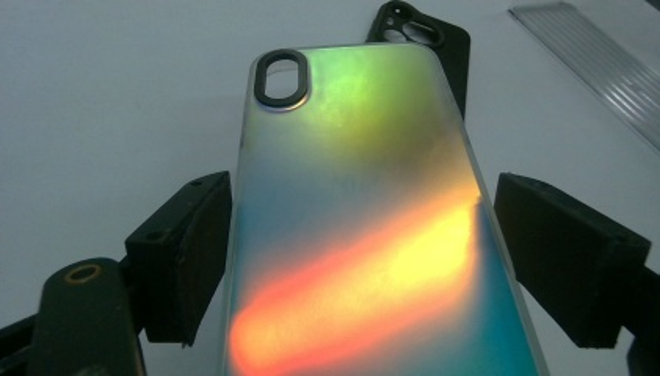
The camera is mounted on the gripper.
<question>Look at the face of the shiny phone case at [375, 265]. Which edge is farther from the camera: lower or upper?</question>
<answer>Upper</answer>
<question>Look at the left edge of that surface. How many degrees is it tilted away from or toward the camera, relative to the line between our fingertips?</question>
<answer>Toward by 1°</answer>
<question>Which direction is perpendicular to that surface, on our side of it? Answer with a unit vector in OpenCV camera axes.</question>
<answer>x=0.03, y=-0.39, z=-0.92</answer>
